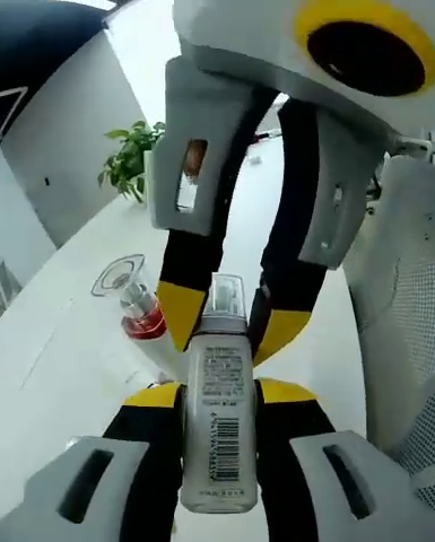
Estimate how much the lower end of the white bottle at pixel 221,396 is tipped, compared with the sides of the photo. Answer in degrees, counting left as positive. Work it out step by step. Ends: lower 217,513; upper 222,275
Result: 1
